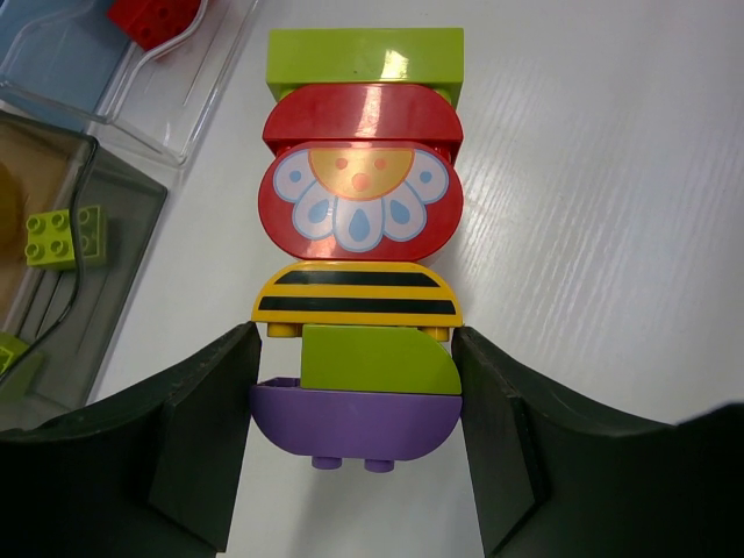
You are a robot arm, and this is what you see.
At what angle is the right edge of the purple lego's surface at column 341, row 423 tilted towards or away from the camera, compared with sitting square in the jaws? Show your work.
Normal (right, down, forward): [-0.07, -0.01, -1.00]
Line between the fingertips: [1.00, -0.01, -0.01]
Result: towards by 3 deg
